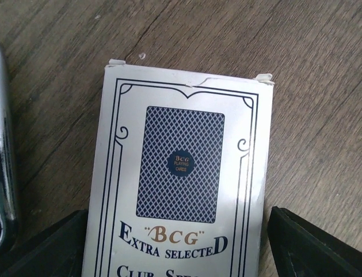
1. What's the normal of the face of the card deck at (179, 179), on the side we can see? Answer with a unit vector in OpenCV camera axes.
[0.06, -0.04, -1.00]
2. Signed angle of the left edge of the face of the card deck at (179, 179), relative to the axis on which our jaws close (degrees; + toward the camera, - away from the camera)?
3
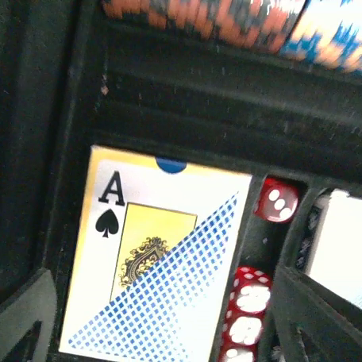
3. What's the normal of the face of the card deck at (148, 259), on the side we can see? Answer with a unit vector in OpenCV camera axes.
[0.08, 0.15, -0.99]
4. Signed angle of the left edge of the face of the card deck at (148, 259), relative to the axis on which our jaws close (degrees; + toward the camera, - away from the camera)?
1
